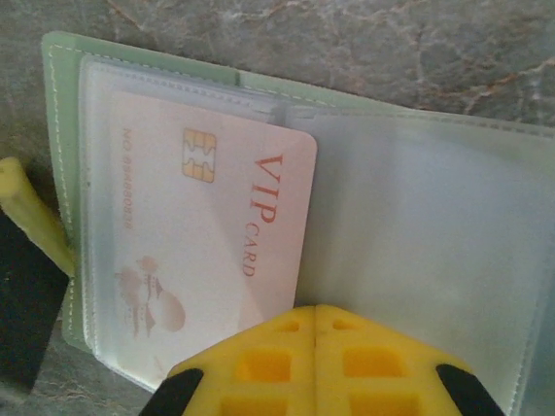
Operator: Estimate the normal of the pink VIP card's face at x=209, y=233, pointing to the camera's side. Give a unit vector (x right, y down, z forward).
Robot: [-0.44, 0.28, -0.86]
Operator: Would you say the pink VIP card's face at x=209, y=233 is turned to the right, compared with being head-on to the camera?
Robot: no
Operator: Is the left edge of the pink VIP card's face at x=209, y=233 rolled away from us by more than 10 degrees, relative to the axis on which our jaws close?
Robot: yes
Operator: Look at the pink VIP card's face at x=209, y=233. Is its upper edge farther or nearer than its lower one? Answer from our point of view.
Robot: nearer
